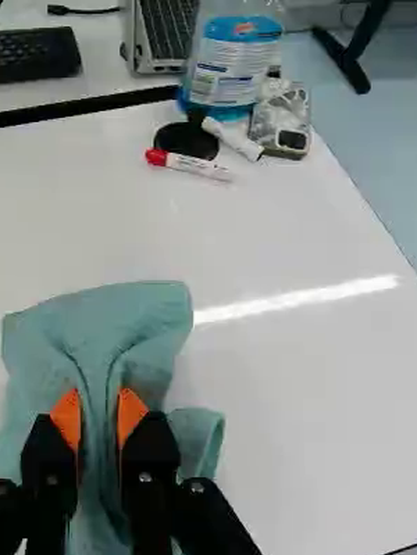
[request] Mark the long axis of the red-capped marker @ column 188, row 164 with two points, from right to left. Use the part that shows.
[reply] column 232, row 175 and column 145, row 154
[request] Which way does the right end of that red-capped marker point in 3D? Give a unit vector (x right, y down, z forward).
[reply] [0.95, 0.31, 0.10]
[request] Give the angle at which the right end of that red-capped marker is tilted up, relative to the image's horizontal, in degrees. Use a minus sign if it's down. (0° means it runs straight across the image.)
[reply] -13
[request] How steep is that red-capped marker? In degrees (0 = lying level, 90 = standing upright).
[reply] 0 deg
